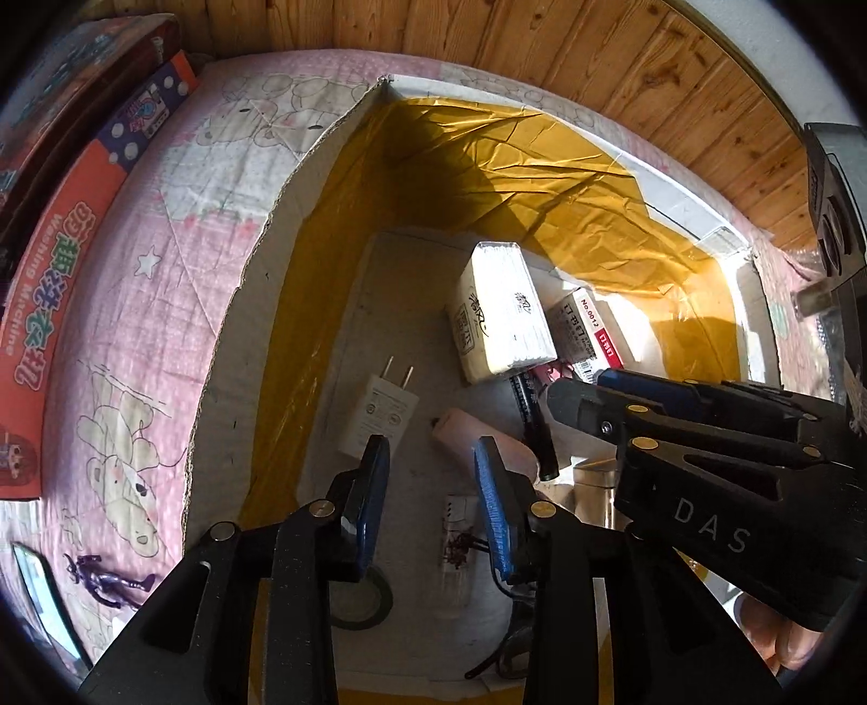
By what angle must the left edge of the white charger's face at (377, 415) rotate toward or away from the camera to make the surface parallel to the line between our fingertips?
Turn it away from the camera by 10°.

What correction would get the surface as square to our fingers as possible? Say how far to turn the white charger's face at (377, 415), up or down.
Turn it down by 29°.

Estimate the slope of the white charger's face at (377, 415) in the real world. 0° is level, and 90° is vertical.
2°.

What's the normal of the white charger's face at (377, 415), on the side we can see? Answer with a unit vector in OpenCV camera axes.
[0.20, -0.25, -0.95]

